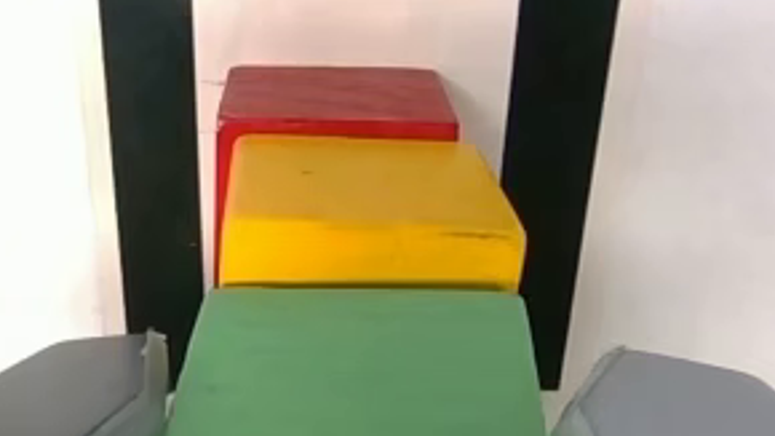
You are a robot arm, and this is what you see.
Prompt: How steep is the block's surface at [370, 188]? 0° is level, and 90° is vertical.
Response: 89 degrees.

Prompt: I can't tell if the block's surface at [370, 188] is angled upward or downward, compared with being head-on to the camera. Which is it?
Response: Up.

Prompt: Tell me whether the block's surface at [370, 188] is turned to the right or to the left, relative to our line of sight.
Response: Right.

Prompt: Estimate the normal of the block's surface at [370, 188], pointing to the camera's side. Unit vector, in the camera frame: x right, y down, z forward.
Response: x=0.09, y=-0.93, z=-0.36

